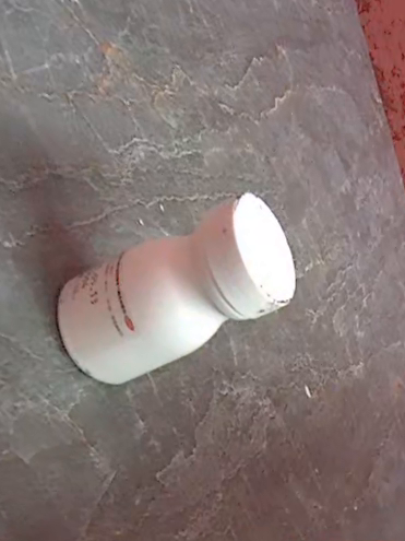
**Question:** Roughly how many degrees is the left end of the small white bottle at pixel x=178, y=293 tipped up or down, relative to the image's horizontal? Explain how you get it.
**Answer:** Ends: left x=67, y=350; right x=286, y=238
Result: 27 degrees down

